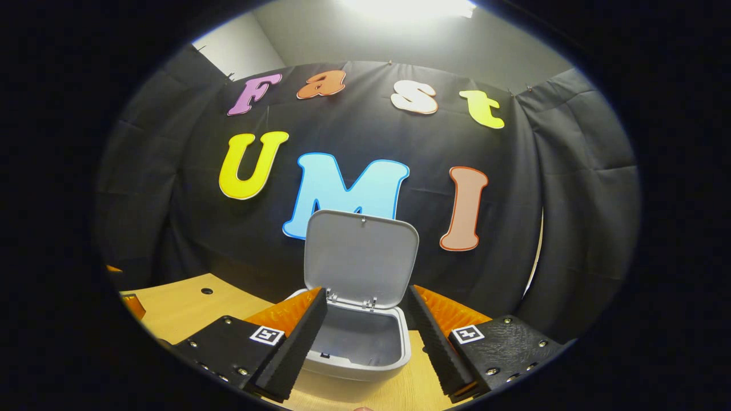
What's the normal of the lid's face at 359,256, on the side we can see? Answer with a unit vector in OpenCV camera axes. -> (-0.16, 0.09, -0.98)
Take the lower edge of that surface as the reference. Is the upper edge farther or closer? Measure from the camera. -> closer
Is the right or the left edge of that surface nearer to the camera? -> right
